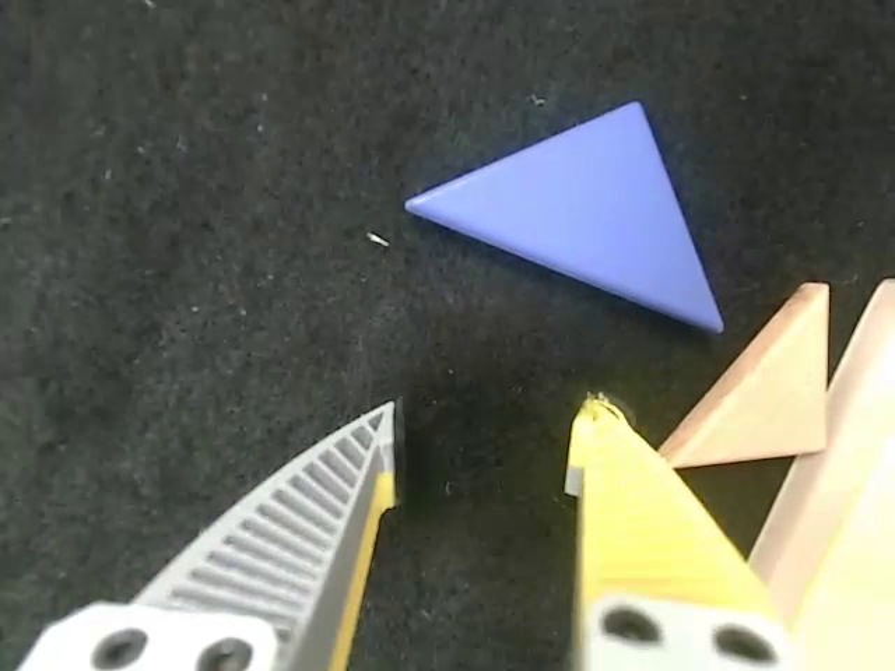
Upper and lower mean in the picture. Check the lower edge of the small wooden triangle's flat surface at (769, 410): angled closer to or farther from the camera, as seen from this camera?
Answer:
Farther
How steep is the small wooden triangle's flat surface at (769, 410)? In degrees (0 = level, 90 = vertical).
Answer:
4 deg
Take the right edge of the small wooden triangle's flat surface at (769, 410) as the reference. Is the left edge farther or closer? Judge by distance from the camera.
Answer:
Closer
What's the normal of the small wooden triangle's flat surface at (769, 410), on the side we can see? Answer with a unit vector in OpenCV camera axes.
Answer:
(0.15, 0.16, -0.98)
